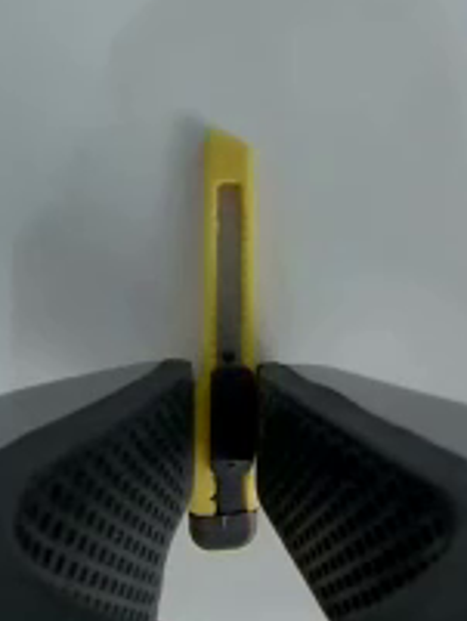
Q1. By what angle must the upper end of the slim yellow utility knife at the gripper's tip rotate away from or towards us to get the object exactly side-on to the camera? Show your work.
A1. Ends: upper (230, 131); lower (224, 549)
Axis, lower to upper (right, down, forward): (0.01, -1.00, 0.00)
Result: turn it away from us by 3°

